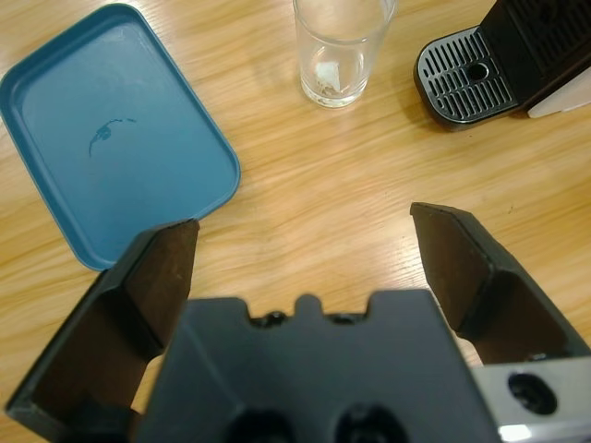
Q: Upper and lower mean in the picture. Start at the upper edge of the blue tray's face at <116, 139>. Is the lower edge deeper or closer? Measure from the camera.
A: Closer
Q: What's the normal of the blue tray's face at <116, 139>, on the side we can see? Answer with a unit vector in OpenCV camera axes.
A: [-0.03, -0.14, -0.99]
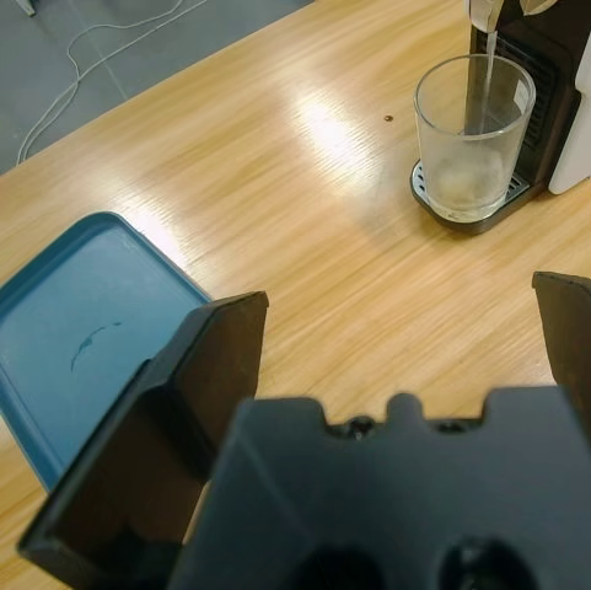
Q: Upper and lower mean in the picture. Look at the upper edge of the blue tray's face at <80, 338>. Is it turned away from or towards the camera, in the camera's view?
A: Away from the camera
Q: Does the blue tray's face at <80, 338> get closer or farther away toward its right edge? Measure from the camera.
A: Closer
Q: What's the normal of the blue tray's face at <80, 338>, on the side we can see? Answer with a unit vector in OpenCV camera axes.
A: [-0.33, -0.42, -0.84]
